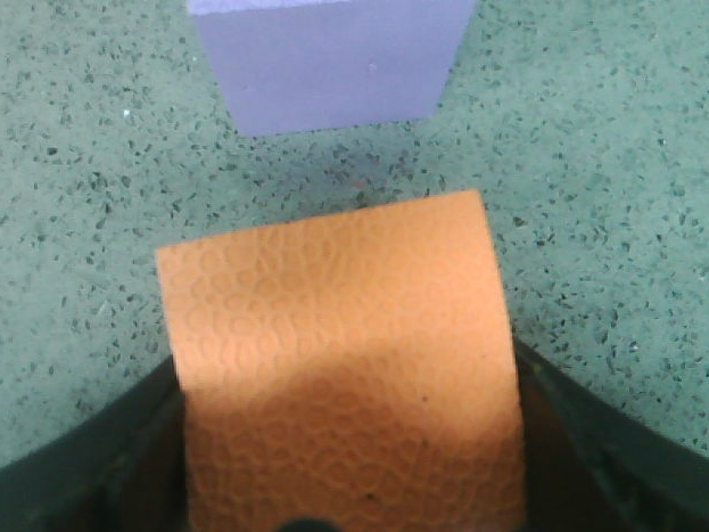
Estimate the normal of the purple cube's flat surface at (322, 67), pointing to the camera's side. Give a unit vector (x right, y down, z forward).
x=0.10, y=0.98, z=-0.17
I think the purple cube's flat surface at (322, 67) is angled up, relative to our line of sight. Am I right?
nope
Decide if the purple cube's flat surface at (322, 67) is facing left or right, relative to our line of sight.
right
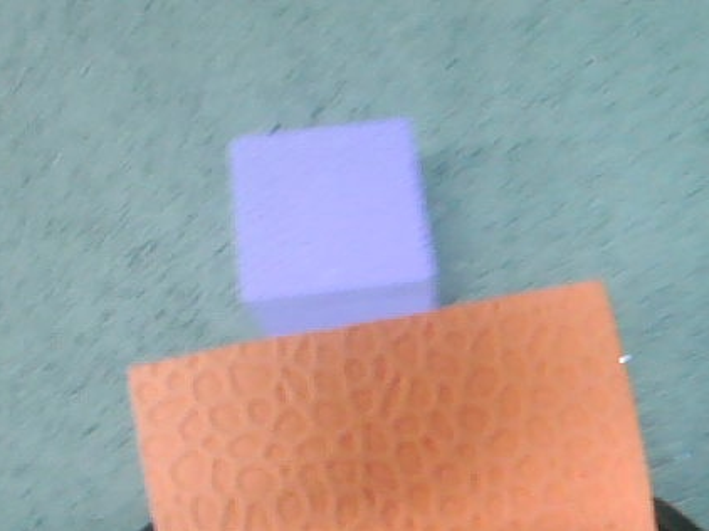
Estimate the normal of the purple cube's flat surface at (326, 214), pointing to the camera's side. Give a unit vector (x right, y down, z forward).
x=-0.11, y=-0.45, z=-0.88
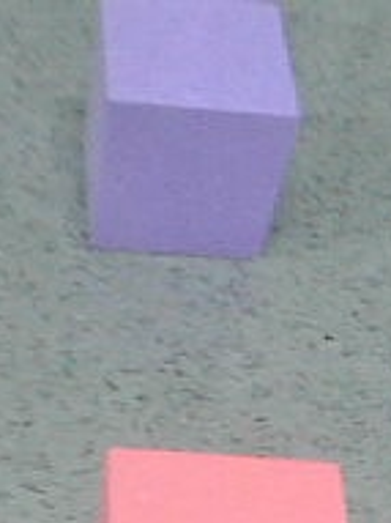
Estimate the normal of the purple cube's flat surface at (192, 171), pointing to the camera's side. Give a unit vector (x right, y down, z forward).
x=0.07, y=0.69, z=-0.72
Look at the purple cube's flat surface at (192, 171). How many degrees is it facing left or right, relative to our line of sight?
5 degrees right
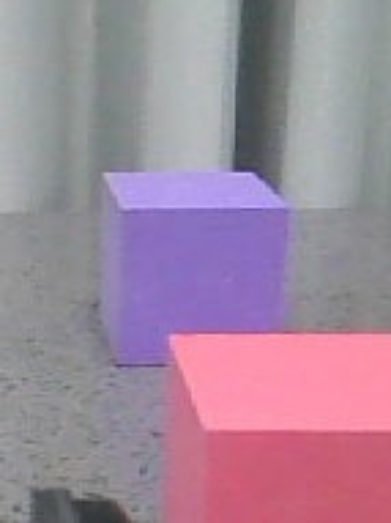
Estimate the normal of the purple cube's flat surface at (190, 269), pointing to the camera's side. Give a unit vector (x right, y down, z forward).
x=0.17, y=0.32, z=-0.93
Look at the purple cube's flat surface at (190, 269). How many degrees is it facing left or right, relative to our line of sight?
10 degrees right
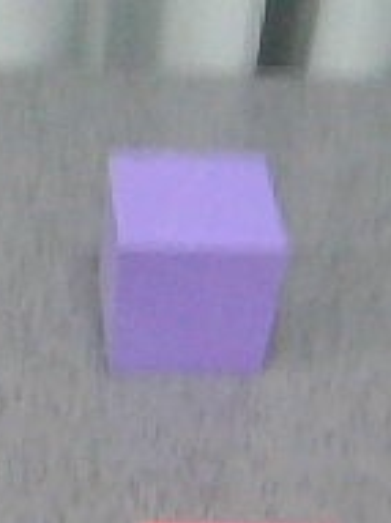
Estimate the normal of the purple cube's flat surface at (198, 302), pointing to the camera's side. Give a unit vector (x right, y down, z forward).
x=0.10, y=0.60, z=-0.79
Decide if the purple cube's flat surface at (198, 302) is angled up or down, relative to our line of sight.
down
